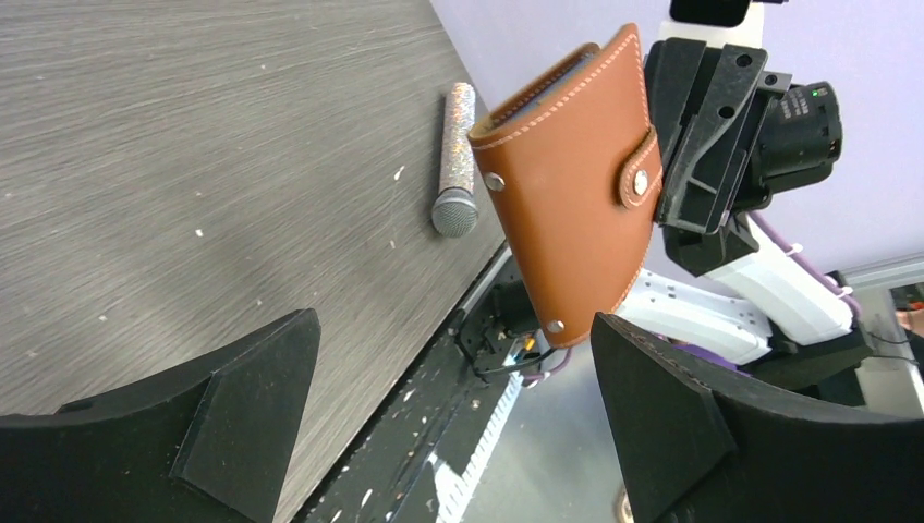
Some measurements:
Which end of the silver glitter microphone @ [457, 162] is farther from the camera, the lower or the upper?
upper
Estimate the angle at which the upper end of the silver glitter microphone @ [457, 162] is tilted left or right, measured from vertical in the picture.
2 degrees right
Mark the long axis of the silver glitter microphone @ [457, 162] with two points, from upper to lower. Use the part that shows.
[459, 82] and [454, 237]
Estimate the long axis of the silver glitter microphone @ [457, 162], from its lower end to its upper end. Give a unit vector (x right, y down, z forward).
x=0.02, y=-0.82, z=0.57
